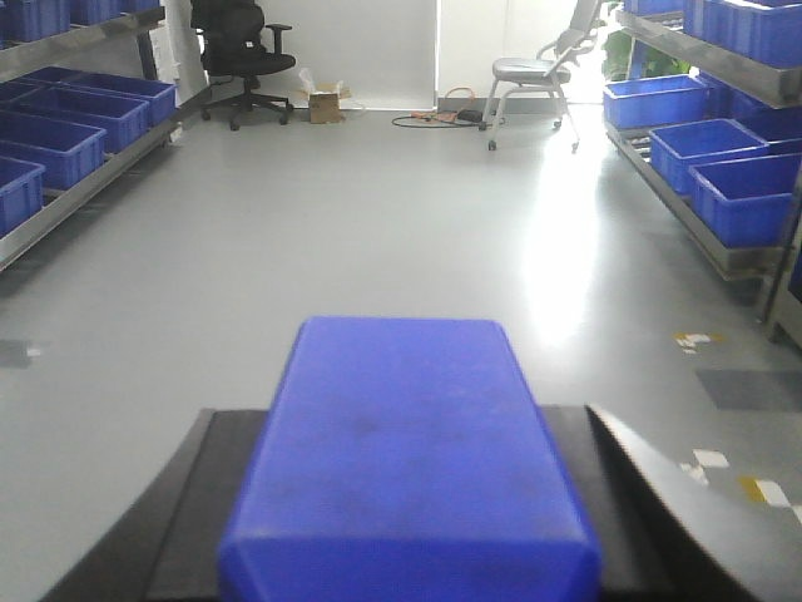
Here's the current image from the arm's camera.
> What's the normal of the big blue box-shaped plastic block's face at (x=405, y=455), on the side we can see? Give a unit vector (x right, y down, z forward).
[0.00, -0.90, -0.43]
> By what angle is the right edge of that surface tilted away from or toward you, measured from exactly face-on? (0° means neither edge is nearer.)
1° away from me
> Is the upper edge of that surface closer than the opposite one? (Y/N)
N
